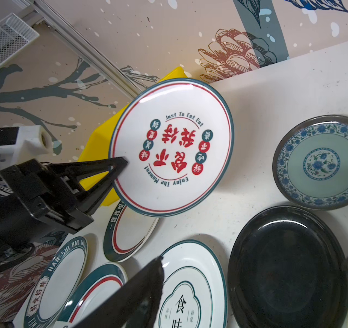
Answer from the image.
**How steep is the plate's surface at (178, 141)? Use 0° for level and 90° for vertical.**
30°

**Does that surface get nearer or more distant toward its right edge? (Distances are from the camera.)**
nearer

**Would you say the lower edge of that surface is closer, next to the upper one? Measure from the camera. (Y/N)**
Y

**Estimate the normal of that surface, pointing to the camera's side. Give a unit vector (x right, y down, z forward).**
[-0.63, -0.07, -0.78]

